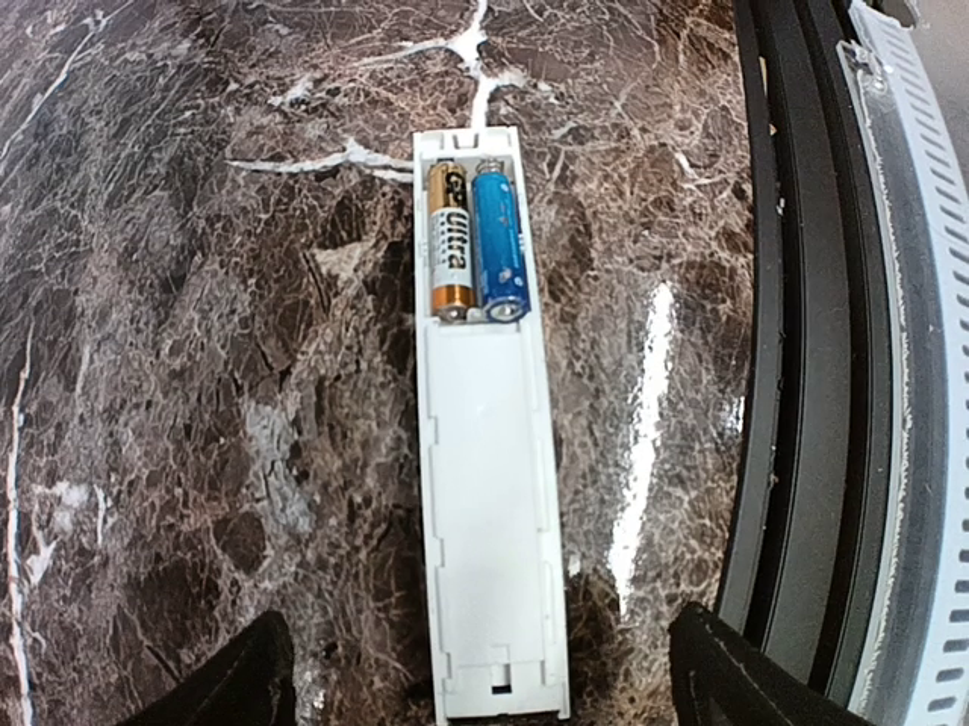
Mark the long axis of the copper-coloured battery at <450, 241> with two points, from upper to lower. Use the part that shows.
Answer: <444, 162> and <456, 320>
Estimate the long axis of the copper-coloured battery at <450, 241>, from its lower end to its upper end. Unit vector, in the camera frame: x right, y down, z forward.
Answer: [-0.09, -0.95, 0.31]
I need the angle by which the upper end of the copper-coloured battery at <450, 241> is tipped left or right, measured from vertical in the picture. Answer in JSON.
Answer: {"direction": "left", "degrees": 4}
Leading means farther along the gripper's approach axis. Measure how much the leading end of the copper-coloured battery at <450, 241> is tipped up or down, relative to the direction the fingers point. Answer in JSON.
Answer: {"direction": "up", "degrees": 48}
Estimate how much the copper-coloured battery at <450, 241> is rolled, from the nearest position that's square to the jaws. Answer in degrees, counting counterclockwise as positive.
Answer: 5
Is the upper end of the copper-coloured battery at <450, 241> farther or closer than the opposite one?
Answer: farther
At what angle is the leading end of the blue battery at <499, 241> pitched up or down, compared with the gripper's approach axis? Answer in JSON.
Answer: {"direction": "up", "degrees": 39}
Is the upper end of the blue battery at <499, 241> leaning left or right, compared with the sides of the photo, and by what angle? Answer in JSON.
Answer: {"direction": "left", "degrees": 7}
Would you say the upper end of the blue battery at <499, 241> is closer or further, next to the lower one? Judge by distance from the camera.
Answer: further
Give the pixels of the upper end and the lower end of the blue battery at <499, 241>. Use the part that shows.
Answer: <489, 159> and <509, 322>
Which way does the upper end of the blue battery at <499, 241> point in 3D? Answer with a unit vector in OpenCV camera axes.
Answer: [-0.07, -0.89, 0.45]
